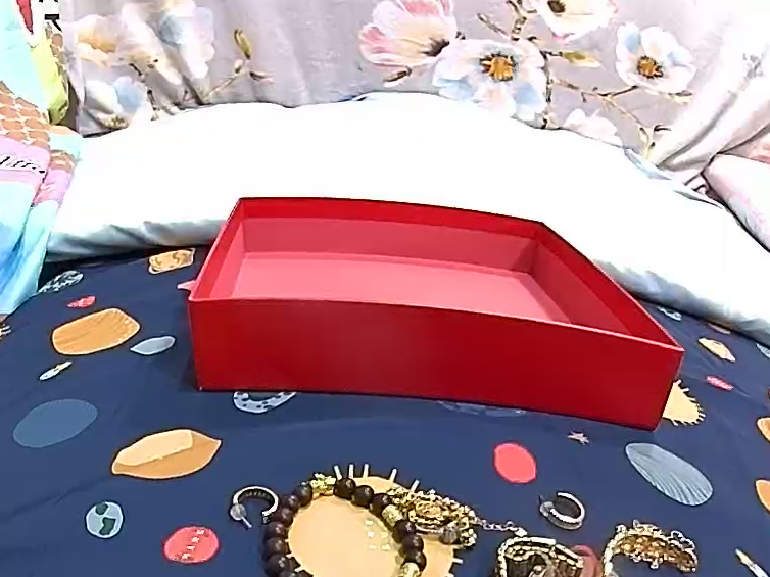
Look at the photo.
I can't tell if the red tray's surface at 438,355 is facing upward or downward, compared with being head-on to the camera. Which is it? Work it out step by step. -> Normal (right, down, forward): [0.08, 0.35, -0.93]
Result: down
